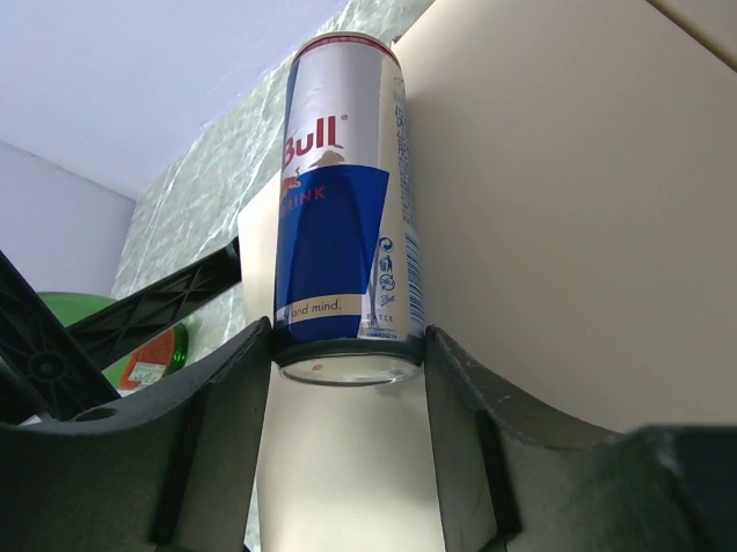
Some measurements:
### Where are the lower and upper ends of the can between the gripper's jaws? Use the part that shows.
349,385 and 348,32

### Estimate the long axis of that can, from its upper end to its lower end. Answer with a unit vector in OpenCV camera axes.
x=0.02, y=0.92, z=-0.39

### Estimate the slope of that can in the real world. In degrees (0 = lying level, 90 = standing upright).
2 degrees

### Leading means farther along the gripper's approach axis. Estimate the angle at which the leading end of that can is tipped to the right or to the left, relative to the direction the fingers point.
2 degrees left

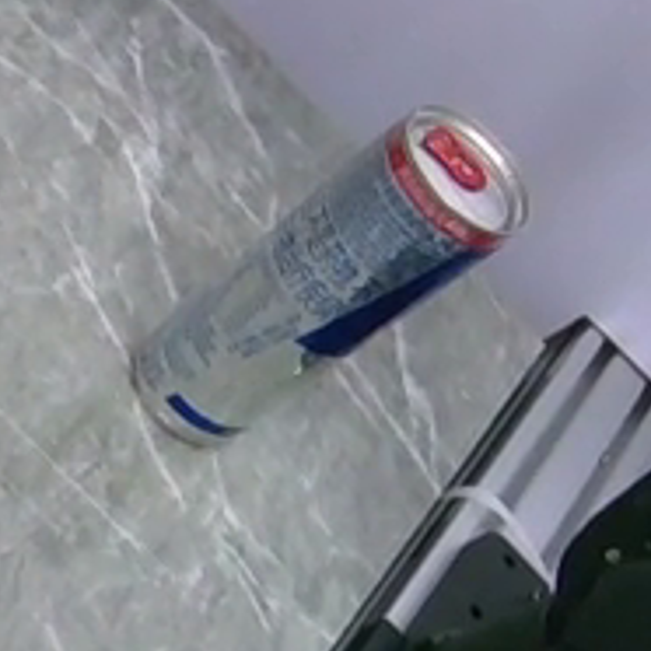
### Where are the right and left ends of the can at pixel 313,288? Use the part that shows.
498,143 and 152,415

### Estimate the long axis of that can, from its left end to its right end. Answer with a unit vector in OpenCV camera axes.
x=0.68, y=-0.54, z=-0.50

